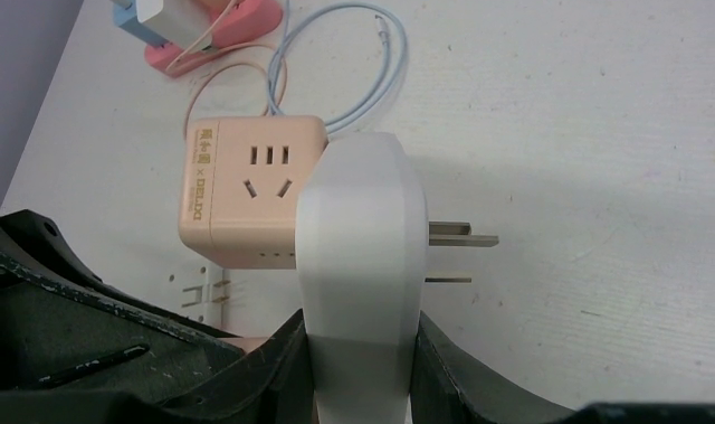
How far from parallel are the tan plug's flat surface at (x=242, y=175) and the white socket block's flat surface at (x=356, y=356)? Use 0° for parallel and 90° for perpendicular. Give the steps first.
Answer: Normal (right, down, forward): (-0.08, -0.34, -0.94)
Other normal: (0.00, 0.50, -0.86)
Result: 50 deg
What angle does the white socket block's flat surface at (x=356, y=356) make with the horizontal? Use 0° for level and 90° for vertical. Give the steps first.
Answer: Normal (right, down, forward): (0.00, 0.50, -0.86)
Up: (-0.46, -0.35, -0.82)
Result: 58 deg
